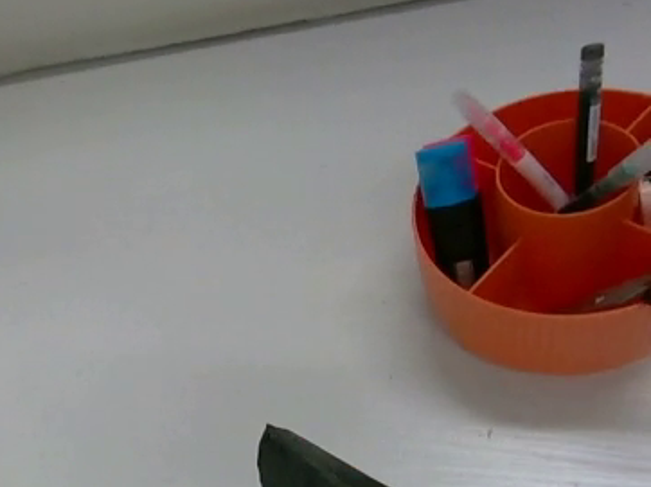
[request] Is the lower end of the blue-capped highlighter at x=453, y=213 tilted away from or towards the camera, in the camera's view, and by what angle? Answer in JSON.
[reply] {"direction": "away", "degrees": 12}
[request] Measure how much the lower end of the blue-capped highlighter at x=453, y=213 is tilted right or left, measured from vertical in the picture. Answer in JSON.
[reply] {"direction": "right", "degrees": 12}
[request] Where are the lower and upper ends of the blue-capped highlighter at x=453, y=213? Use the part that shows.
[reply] x=467, y=283 and x=438, y=143
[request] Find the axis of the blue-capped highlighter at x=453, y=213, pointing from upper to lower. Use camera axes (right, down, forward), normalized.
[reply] x=0.25, y=0.95, z=0.20
